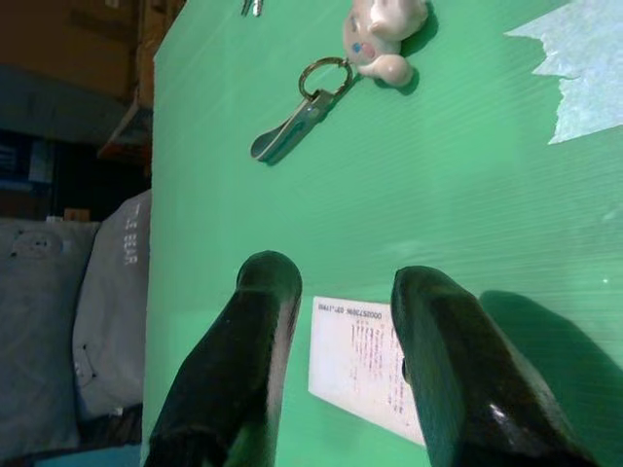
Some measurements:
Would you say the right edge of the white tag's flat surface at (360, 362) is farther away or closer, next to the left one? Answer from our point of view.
closer
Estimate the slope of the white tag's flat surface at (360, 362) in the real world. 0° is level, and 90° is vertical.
2 deg
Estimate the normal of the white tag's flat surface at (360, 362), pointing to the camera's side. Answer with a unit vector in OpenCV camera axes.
[-0.80, -0.13, -0.59]
